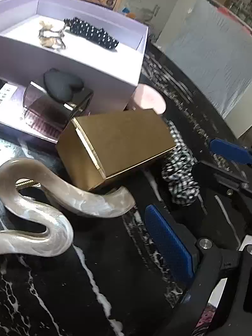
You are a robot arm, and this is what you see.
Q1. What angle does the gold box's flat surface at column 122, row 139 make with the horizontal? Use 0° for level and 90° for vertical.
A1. 12 deg

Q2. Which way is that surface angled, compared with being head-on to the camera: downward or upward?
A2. up

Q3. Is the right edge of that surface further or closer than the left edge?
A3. further

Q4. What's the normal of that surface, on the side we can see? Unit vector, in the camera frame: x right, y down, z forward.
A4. (0.62, -0.37, -0.70)

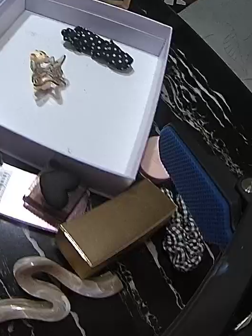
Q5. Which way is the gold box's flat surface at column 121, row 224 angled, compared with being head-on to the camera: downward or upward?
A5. up

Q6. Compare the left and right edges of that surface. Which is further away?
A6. right

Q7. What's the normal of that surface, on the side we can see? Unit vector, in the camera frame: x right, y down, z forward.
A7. (0.43, -0.44, -0.79)

